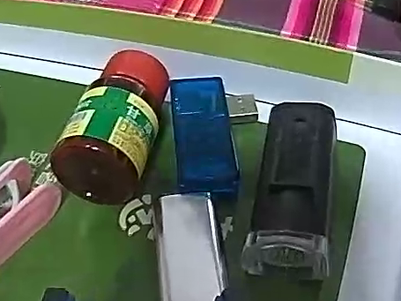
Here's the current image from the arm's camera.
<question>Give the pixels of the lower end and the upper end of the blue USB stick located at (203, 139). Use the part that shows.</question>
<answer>(211, 203) and (195, 75)</answer>
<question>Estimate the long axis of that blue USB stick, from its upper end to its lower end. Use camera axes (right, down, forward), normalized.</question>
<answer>[0.09, 0.78, -0.61]</answer>
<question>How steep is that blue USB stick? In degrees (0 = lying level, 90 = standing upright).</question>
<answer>5°.</answer>
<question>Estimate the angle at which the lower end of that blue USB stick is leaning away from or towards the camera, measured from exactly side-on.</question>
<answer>Towards the camera by 40°.</answer>
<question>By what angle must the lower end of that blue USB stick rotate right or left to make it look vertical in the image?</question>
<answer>Turn it left by 7°.</answer>
